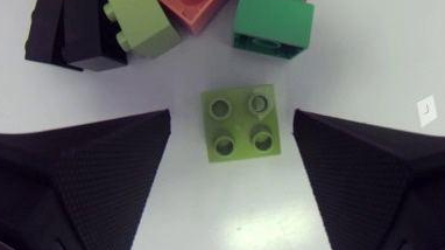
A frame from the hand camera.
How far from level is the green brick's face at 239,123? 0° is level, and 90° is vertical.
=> 2 degrees
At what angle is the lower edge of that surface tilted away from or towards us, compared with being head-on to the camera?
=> away by 4 degrees
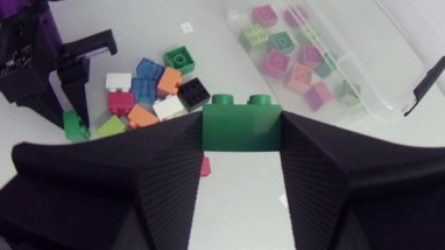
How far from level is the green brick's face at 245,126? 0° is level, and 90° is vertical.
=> 36 degrees
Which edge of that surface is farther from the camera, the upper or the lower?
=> lower
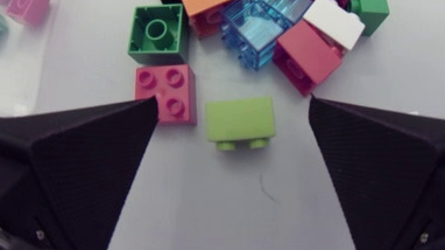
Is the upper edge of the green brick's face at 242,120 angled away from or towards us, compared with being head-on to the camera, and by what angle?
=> away by 7 degrees
